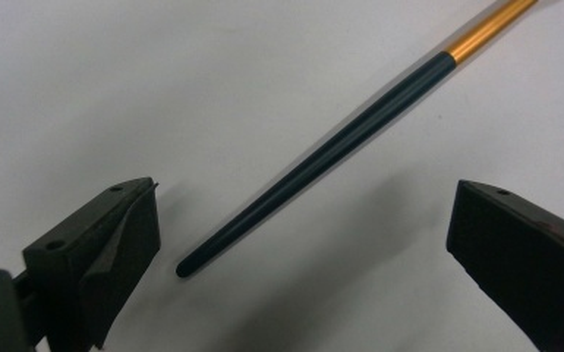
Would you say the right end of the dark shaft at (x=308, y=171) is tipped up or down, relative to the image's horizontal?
up
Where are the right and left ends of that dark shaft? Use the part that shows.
(x=452, y=56) and (x=178, y=275)
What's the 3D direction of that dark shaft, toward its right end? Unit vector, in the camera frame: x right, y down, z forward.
(0.78, -0.62, 0.04)
